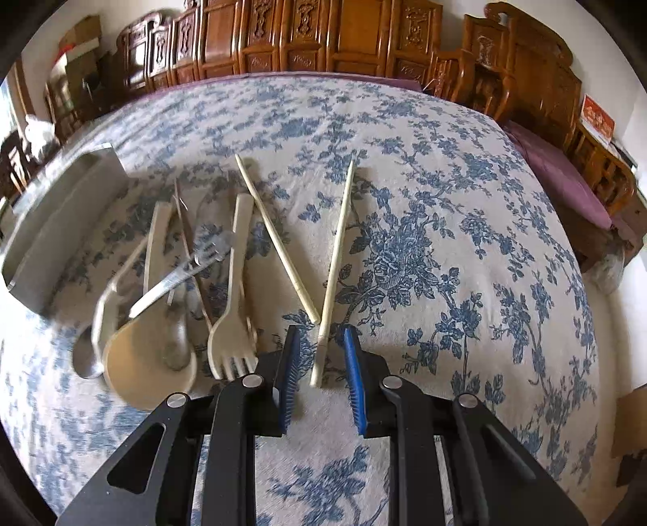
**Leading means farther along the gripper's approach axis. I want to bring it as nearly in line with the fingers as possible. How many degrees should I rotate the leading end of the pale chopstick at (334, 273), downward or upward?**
turn it 44 degrees downward

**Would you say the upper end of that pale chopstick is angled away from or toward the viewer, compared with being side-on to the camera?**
away from the viewer

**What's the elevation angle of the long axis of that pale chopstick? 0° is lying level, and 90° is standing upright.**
1 degree

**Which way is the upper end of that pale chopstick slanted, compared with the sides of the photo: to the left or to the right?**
to the right

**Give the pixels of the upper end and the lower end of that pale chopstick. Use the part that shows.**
(351, 160) and (314, 387)

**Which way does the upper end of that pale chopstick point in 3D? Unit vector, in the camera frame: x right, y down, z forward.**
(0.16, -0.82, 0.54)

